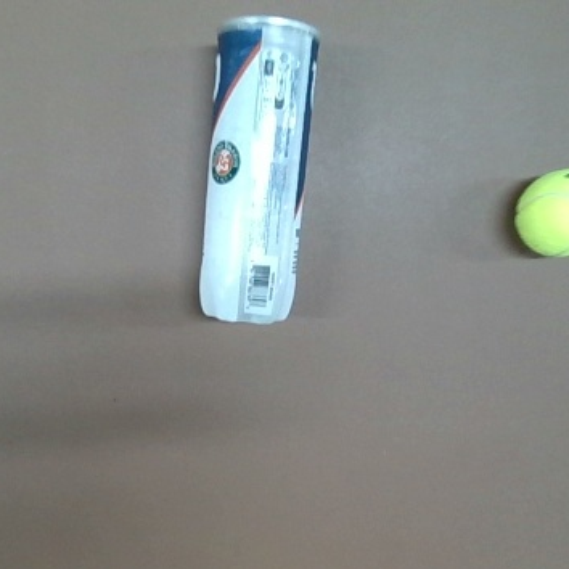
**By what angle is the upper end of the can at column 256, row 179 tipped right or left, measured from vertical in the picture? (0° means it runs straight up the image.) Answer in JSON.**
{"direction": "right", "degrees": 5}

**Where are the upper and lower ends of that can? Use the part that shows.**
column 269, row 16 and column 244, row 322

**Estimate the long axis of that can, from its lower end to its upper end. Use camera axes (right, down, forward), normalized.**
[0.09, -0.99, -0.12]

